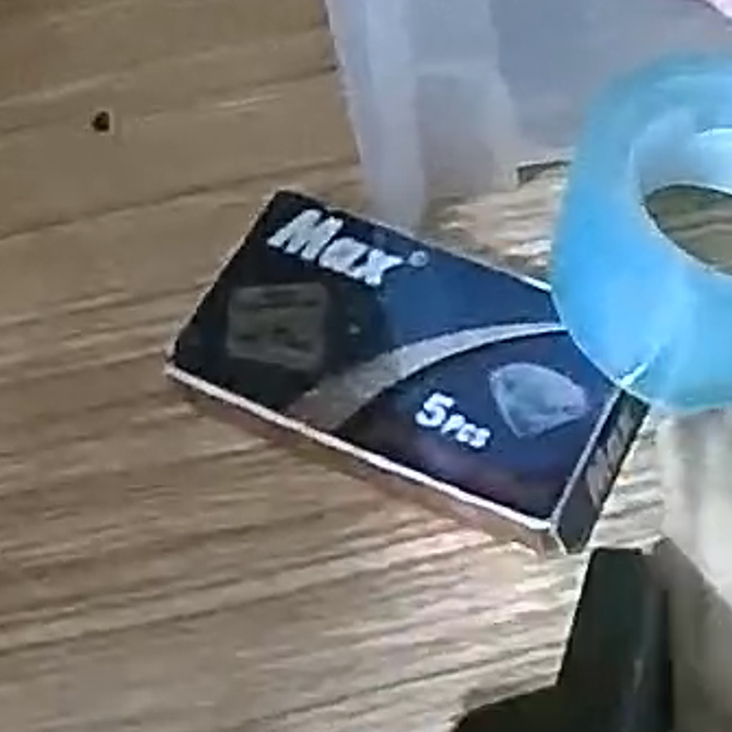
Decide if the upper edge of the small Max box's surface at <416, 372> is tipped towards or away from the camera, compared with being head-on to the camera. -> away from the camera
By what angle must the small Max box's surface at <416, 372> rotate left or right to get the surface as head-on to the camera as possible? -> turn it right by 8°
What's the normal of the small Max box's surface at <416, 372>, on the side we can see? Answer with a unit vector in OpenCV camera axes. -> [-0.14, -0.50, -0.85]
